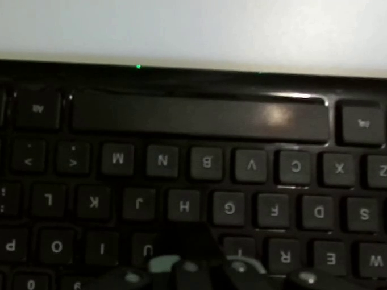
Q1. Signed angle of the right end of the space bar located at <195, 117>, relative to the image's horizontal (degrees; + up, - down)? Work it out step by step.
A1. Ends: right <331, 126>; left <73, 110>
Result: -4

